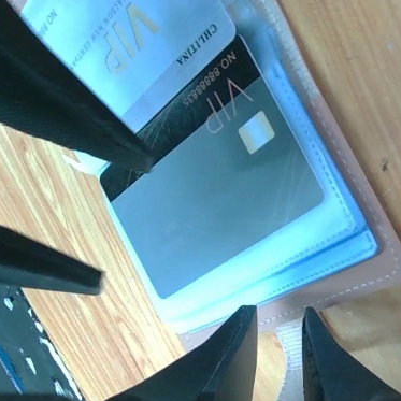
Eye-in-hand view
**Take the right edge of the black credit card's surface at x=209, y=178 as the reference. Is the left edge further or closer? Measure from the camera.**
Further.

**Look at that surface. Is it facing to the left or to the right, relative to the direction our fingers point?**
To the left.

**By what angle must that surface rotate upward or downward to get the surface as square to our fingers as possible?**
Turn it downward by 26°.

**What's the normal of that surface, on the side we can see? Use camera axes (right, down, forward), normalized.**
(-0.61, 0.26, -0.75)

